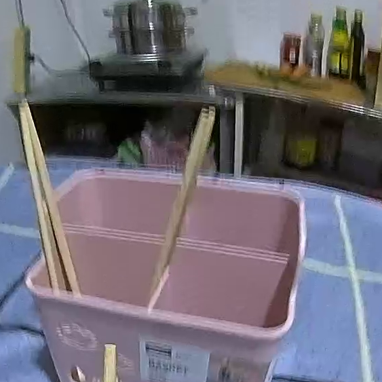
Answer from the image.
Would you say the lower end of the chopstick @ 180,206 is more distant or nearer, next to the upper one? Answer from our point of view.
more distant

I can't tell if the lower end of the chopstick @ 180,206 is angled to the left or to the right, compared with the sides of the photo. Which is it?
left

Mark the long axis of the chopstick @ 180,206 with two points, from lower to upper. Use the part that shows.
148,306 and 210,106

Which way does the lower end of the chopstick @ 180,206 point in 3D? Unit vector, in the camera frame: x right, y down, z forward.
x=-0.28, y=0.87, z=0.41

